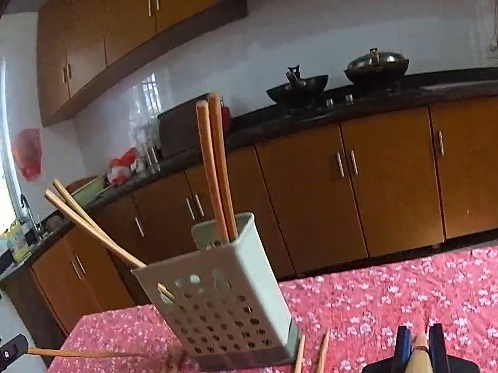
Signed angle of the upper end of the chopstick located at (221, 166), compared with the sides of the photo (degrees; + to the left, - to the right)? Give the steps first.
Ends: upper (214, 92); lower (234, 240)
Result: 8
